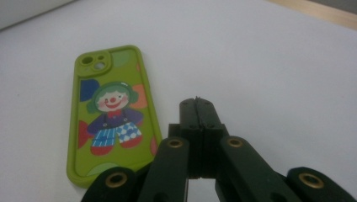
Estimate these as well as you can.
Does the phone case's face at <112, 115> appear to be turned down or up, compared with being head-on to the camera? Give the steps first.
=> Normal (right, down, forward): [-0.02, -0.59, -0.81]
Result: up
